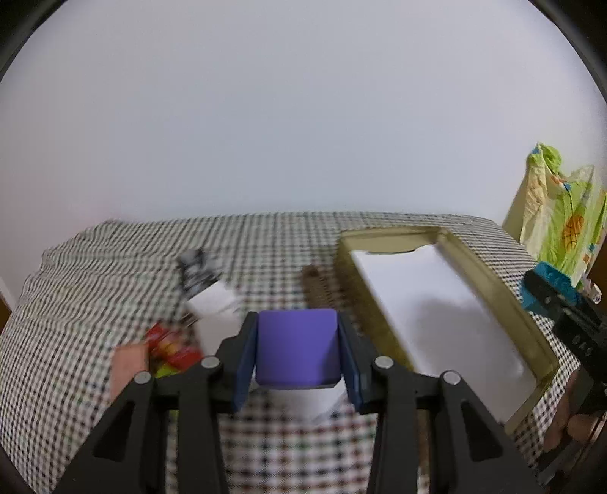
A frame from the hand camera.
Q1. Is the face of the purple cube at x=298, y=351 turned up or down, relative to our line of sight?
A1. Up

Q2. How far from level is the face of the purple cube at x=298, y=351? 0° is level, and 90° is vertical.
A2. 20°

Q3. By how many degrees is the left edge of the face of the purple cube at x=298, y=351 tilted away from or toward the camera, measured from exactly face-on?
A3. 0°

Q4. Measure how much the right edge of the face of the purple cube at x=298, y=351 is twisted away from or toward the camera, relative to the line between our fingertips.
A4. 1° toward

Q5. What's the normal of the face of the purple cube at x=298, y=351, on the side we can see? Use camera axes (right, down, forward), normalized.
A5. (0.02, -0.58, -0.81)

